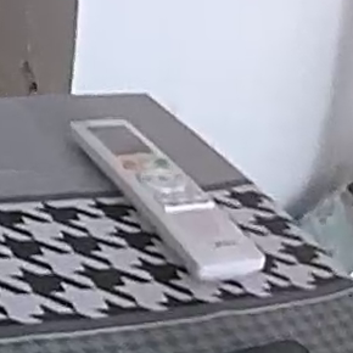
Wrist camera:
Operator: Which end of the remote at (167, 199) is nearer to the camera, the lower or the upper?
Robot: Lower.
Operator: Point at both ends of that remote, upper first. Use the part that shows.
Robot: (78, 113) and (251, 289)
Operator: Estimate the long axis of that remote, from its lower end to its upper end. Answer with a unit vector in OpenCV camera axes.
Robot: x=-0.53, y=-0.45, z=0.72
